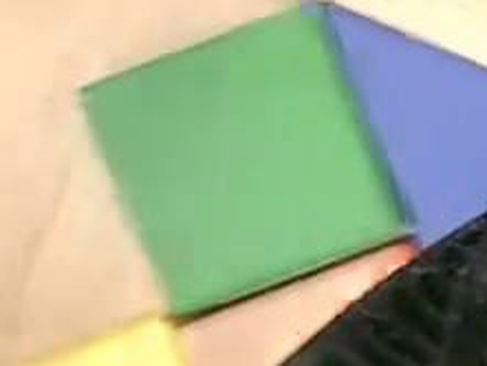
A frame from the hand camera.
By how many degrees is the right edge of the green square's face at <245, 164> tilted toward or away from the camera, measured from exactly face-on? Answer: 18 degrees toward
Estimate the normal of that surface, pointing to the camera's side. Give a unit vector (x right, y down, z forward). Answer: x=-0.31, y=0.17, z=-0.94
